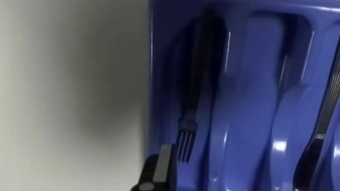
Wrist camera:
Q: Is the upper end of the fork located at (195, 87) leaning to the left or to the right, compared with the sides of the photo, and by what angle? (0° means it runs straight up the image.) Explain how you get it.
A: Ends: upper (211, 9); lower (180, 162)
Result: right by 11°
